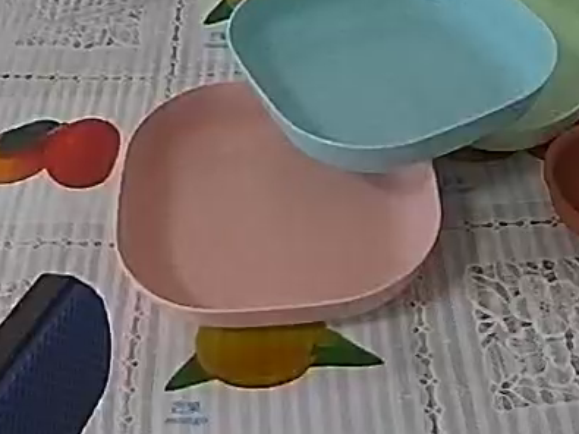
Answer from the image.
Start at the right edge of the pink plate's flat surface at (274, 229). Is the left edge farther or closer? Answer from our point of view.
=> Farther.
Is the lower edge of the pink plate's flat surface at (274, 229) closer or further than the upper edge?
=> Closer.
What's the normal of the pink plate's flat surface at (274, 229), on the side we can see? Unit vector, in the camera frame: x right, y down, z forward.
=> x=-0.13, y=-0.62, z=-0.77
